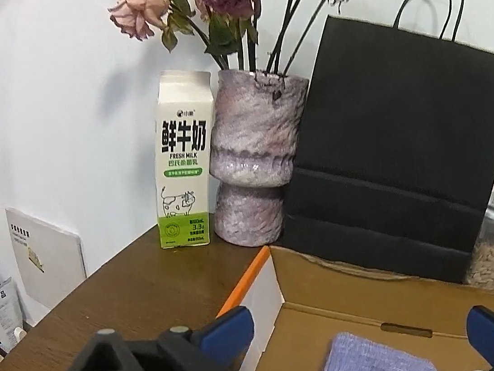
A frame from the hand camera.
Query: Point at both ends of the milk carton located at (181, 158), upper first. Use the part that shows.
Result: (187, 70) and (184, 246)
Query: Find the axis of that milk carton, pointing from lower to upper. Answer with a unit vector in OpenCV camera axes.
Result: (0.04, -0.96, -0.28)
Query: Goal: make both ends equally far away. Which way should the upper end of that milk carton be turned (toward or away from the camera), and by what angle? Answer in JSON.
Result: {"turn": "away", "degrees": 13}
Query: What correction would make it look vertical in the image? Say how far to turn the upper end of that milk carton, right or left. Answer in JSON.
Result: {"turn": "left", "degrees": 1}
